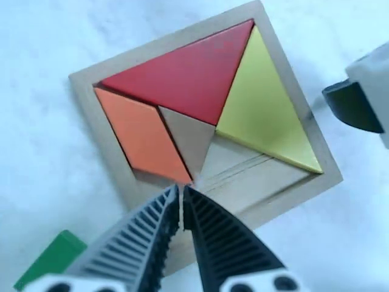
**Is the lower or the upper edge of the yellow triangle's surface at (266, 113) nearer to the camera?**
The lower edge.

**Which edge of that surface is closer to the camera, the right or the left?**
The left edge.

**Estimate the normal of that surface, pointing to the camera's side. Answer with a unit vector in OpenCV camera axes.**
(0.14, -0.08, -0.99)

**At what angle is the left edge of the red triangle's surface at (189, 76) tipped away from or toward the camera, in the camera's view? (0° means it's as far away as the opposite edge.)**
Toward the camera by 5 deg.

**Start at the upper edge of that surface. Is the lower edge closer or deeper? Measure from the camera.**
Closer.

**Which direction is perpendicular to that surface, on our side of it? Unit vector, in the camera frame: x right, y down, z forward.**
(0.10, -0.10, -0.99)

